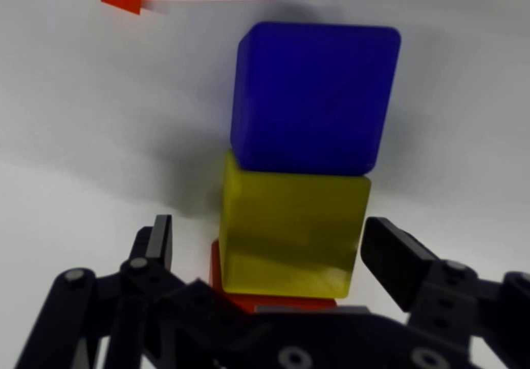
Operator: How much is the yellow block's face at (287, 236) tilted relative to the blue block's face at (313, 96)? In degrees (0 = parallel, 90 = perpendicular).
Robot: 2°
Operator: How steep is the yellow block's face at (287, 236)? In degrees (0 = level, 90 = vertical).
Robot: 0°
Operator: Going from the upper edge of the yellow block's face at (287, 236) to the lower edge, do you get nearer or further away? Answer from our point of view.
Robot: Further away
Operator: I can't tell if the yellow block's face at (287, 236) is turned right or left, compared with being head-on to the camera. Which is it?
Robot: Right
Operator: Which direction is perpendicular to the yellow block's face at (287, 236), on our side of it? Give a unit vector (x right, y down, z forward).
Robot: [0.15, 0.28, -0.95]
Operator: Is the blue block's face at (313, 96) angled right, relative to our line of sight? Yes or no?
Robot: Yes
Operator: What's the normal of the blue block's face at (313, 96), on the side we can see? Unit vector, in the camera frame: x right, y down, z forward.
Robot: [0.15, 0.32, -0.94]
